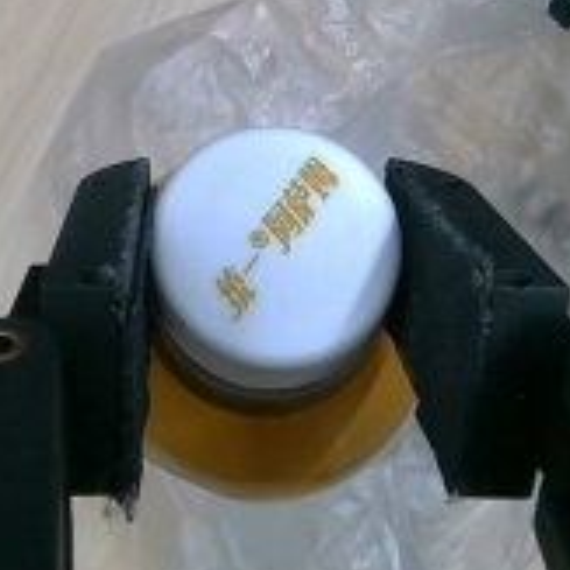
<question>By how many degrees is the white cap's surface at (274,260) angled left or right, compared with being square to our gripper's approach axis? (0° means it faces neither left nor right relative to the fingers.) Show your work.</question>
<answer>Normal (right, down, forward): x=0.11, y=-0.20, z=-0.97
Fingers: x=-0.10, y=-0.43, z=0.90
Result: Right by 1°.</answer>
